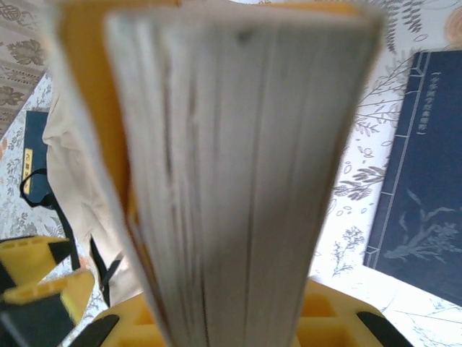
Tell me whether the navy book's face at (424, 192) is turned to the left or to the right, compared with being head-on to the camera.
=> to the left
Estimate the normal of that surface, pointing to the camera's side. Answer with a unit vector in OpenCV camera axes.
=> [-0.69, -0.03, -0.72]
